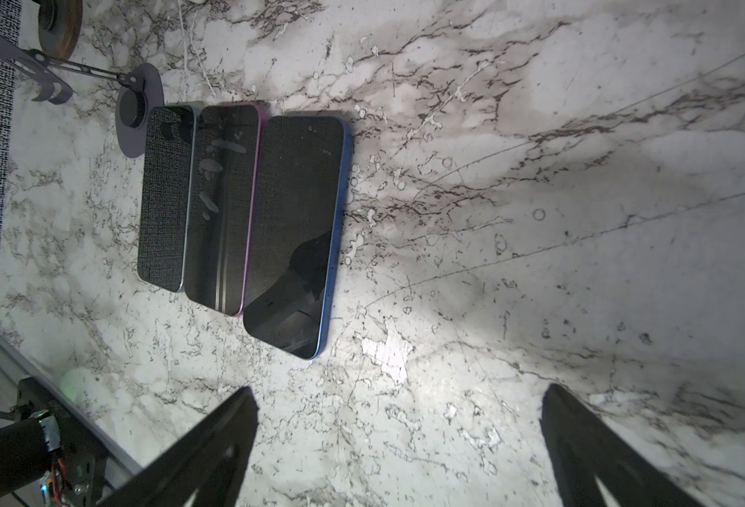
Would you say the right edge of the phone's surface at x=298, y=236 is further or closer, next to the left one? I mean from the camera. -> Closer
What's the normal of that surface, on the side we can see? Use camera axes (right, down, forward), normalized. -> (-0.48, 0.04, -0.88)
